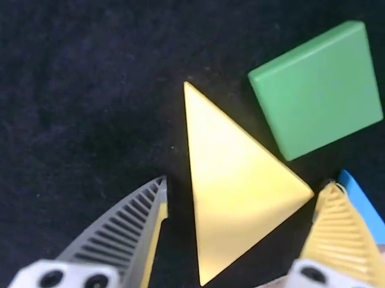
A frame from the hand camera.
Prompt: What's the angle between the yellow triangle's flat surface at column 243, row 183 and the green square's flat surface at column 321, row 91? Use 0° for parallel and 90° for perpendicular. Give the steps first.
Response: Normal (right, down, forward): x=0.03, y=0.37, z=-0.93
Other normal: x=0.05, y=0.41, z=-0.91
Result: 3°

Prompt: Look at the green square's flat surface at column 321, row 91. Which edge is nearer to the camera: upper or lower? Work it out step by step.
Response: Normal (right, down, forward): x=0.05, y=0.41, z=-0.91
Result: the upper edge

